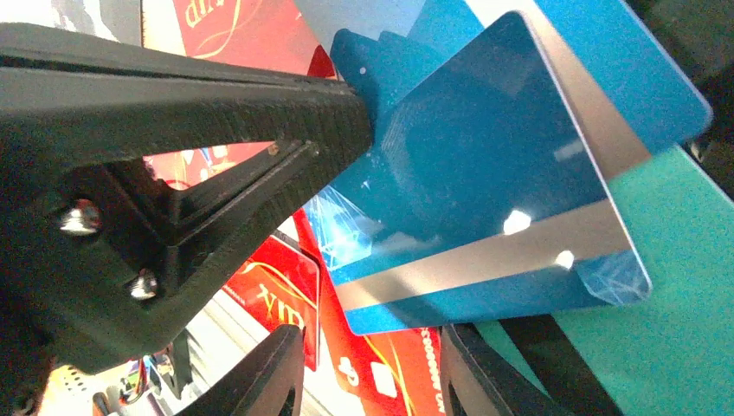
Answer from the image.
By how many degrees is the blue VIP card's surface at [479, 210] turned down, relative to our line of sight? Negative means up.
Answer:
17
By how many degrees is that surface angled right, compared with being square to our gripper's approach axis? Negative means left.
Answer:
-39
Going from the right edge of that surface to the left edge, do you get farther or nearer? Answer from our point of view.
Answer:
farther
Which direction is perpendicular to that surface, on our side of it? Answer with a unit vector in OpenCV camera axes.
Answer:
x=-0.65, y=0.27, z=-0.71
